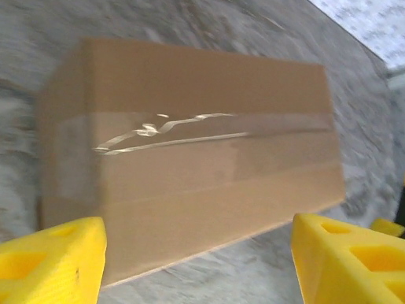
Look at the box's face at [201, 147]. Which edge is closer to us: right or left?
the left edge
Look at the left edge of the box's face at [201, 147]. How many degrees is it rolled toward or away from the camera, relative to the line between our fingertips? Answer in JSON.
{"direction": "toward", "degrees": 36}
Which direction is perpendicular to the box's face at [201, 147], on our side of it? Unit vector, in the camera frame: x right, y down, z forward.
x=0.60, y=-0.10, z=-0.79
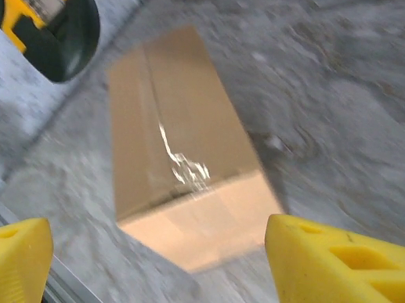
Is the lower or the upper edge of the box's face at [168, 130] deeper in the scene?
the upper edge
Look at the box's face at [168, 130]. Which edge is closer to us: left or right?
the right edge
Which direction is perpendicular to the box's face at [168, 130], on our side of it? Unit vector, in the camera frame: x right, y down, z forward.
x=-0.38, y=-0.51, z=-0.77
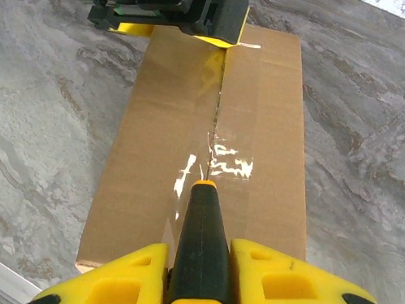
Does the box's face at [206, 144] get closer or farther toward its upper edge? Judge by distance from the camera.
farther
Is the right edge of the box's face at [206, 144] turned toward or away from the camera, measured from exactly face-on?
away
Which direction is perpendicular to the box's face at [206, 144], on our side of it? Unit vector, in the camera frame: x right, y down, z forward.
x=0.11, y=-0.50, z=-0.86
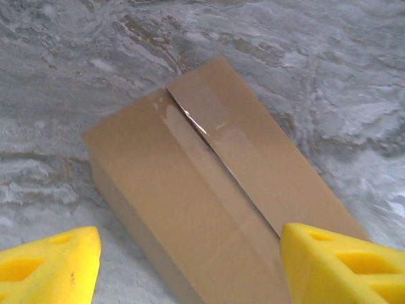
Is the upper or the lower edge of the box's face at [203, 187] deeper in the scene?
the upper edge
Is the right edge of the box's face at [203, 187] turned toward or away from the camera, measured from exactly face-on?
away
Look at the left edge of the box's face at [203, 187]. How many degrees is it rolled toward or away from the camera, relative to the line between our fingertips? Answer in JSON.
{"direction": "toward", "degrees": 15}
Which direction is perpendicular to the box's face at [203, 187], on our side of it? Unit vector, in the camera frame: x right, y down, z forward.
x=0.29, y=-0.26, z=-0.92
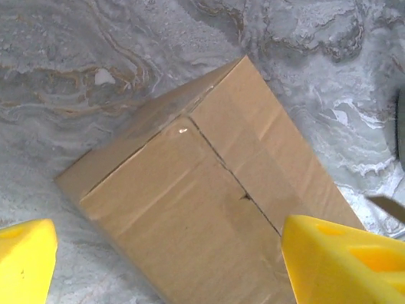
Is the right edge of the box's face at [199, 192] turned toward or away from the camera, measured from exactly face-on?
away
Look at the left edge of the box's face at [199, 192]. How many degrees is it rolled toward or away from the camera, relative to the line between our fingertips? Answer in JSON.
{"direction": "toward", "degrees": 24}
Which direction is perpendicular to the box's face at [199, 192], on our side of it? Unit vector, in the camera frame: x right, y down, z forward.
x=0.50, y=-0.02, z=-0.86
